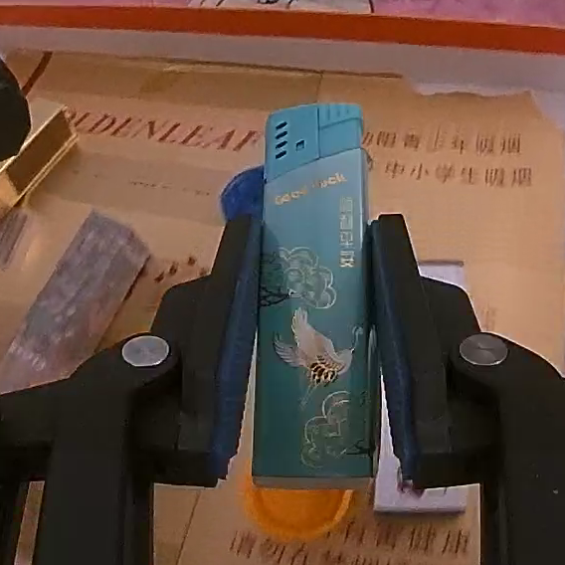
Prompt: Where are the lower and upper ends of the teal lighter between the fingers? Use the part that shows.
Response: (316, 487) and (315, 103)

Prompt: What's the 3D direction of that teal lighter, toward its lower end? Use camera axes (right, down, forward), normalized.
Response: (-0.02, 0.97, -0.24)

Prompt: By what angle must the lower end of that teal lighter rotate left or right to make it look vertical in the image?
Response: 0 degrees

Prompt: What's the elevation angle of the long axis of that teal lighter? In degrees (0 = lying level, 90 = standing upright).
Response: 12 degrees

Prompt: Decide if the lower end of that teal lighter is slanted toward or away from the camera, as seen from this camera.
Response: toward

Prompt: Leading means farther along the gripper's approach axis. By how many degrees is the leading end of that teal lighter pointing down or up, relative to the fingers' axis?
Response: 42 degrees up

